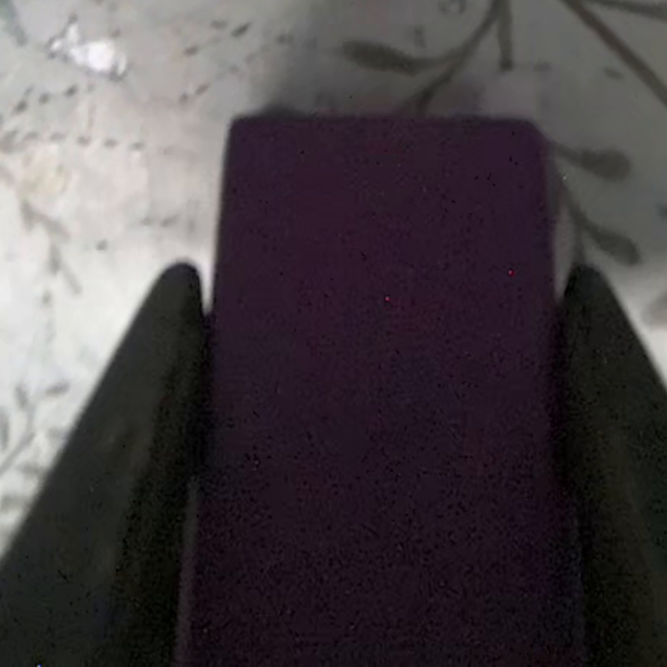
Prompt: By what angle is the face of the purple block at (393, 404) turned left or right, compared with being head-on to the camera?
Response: 0°

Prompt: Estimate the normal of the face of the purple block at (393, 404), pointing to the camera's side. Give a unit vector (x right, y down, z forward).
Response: [-0.05, -0.03, -1.00]

